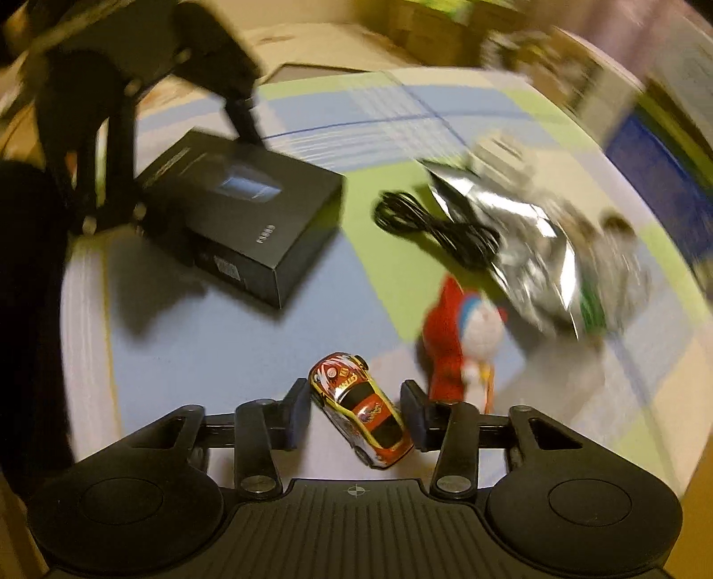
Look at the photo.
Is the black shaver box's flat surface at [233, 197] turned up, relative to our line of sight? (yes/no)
Yes
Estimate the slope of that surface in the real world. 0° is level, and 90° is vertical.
1 degree
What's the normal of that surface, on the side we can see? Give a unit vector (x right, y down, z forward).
[0.14, -0.48, -0.86]
